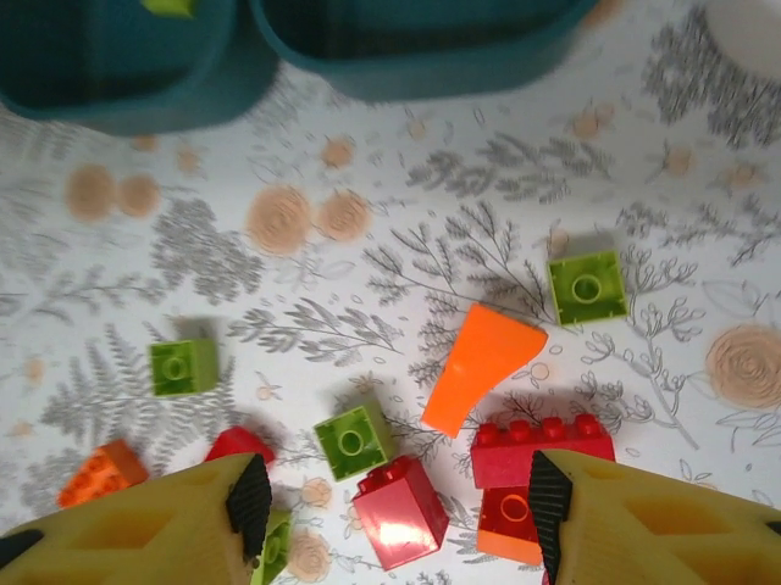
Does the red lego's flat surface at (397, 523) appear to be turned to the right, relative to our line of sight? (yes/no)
no
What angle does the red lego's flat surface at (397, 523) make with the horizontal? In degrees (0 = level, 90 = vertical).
1 degree
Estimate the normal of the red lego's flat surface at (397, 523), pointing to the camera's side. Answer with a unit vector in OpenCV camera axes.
[-0.26, -0.02, -0.97]
